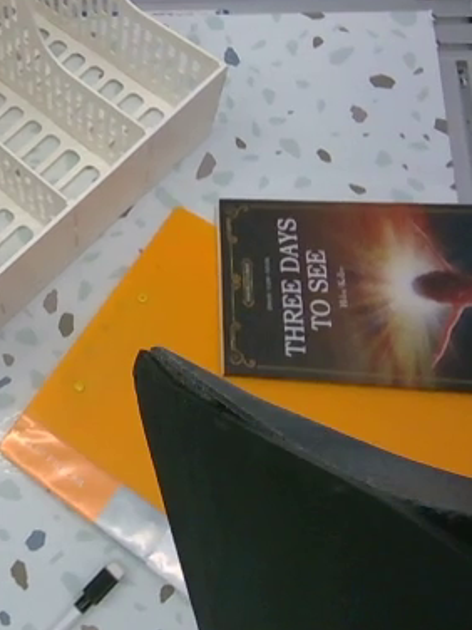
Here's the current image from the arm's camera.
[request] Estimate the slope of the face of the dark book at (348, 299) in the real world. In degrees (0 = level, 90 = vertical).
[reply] 1°
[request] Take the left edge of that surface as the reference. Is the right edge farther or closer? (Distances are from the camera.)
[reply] farther
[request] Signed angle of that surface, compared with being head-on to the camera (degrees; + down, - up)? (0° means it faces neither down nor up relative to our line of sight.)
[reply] -22
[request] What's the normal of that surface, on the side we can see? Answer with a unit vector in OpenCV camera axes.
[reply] (0.20, -0.34, -0.92)
